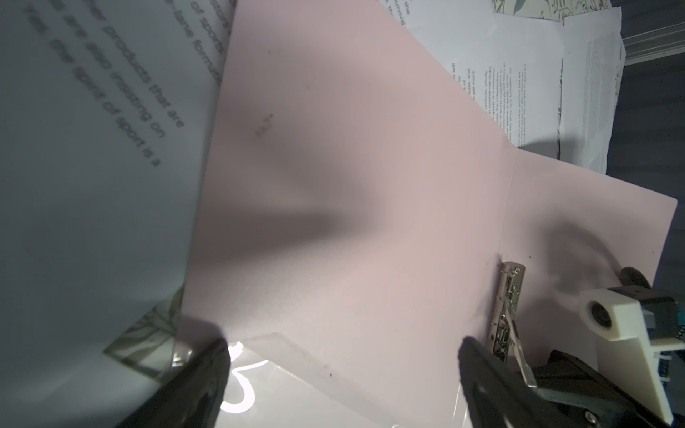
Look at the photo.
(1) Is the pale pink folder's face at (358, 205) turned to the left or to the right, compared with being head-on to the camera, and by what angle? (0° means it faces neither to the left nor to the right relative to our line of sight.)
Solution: to the right by 39 degrees
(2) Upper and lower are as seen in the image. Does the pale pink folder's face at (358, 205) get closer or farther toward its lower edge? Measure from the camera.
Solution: farther
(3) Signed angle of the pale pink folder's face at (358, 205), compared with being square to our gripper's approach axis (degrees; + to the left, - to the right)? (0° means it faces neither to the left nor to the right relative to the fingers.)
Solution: -35
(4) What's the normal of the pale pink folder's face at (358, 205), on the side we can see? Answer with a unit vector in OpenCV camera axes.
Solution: [0.57, 0.14, -0.81]
